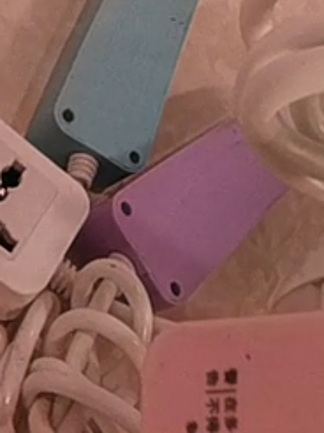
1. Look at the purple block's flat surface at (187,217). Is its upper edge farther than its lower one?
yes
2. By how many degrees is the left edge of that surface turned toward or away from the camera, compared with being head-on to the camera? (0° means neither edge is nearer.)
toward by 41 degrees
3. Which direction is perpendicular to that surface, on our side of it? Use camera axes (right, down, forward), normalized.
x=0.60, y=-0.25, z=-0.76
